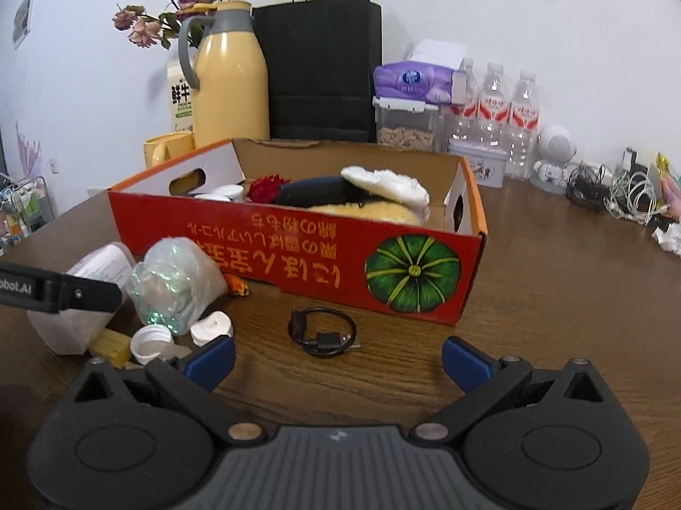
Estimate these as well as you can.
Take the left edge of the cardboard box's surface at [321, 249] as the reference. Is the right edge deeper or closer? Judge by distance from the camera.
Closer.

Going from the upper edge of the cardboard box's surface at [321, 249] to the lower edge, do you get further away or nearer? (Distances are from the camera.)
Further away.

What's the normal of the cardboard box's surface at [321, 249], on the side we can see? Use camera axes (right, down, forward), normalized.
x=-0.29, y=0.52, z=-0.80

